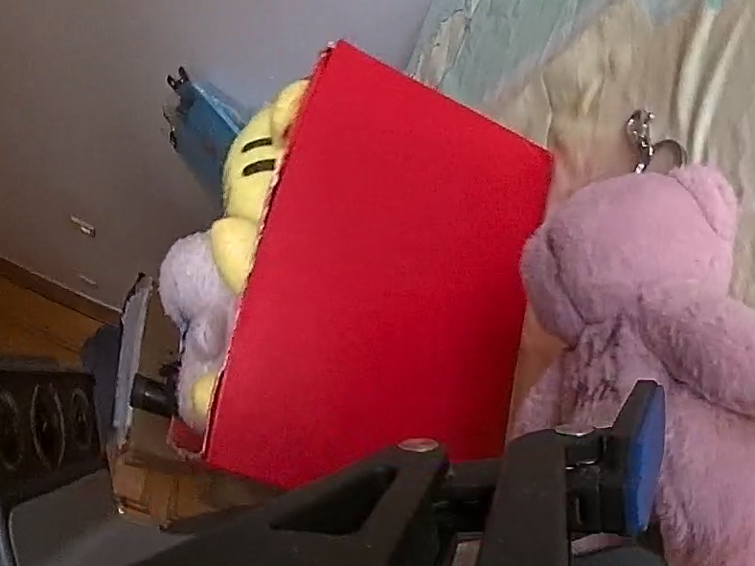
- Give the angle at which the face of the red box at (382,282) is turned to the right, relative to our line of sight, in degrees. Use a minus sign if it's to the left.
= 22
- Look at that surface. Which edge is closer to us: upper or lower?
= Lower
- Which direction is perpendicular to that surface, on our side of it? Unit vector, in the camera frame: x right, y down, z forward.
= (0.36, -0.17, -0.92)
